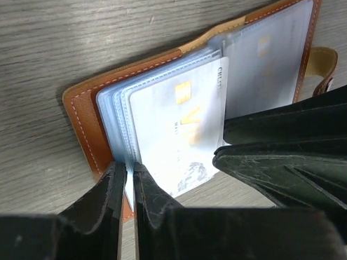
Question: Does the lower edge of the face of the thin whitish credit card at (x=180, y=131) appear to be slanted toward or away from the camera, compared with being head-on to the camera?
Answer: away from the camera

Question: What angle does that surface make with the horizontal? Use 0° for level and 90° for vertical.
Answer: 3 deg

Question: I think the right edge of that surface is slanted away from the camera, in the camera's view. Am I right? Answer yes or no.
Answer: yes

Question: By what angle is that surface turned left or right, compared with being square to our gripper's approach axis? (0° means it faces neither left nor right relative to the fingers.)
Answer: right by 25 deg

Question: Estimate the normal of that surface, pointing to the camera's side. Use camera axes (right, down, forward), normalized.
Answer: [0.52, 0.49, -0.69]

